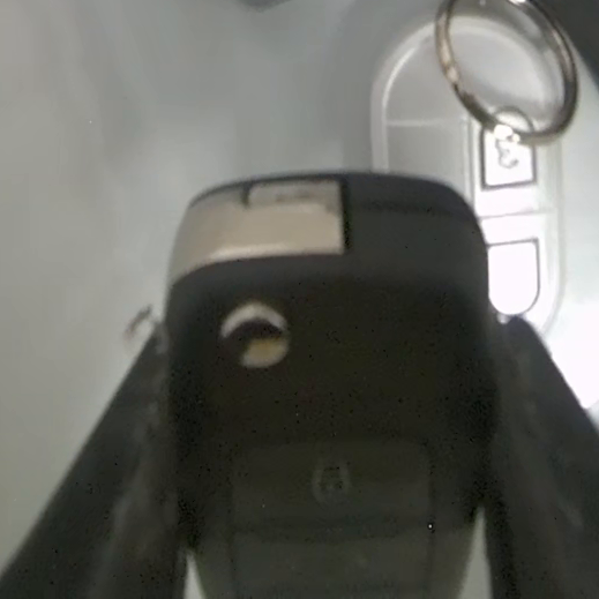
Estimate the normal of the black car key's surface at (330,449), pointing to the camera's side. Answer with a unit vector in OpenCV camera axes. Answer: [0.03, 0.72, -0.69]
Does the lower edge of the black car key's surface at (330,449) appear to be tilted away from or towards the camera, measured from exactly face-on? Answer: Away.
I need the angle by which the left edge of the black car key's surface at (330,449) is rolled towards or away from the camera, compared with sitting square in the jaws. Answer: Towards by 4°.
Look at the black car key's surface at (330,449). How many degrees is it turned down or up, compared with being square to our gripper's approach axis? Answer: Up by 6°.
